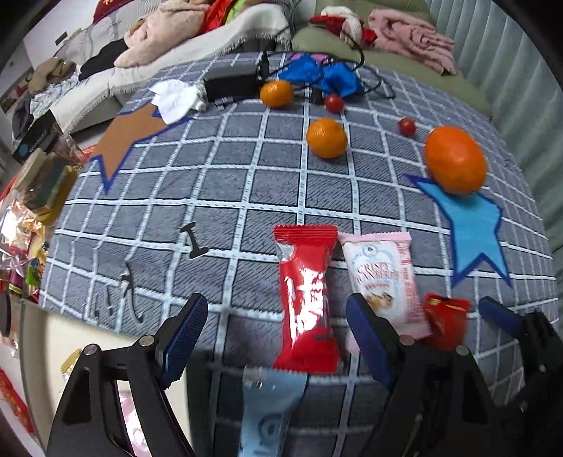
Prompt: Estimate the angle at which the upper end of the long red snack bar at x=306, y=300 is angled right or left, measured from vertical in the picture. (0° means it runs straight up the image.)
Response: Left by 3 degrees

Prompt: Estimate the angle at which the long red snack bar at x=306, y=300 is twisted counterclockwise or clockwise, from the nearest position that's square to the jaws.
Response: Counterclockwise by 2 degrees

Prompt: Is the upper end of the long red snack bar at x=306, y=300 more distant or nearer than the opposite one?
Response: More distant

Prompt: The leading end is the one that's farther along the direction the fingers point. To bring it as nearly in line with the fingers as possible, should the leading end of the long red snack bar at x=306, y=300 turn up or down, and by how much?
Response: Turn it down by 50 degrees

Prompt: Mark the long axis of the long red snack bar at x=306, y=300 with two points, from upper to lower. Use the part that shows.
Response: x=301, y=223 and x=309, y=375

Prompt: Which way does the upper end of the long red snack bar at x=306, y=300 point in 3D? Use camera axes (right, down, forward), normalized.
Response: [-0.03, -0.89, 0.46]

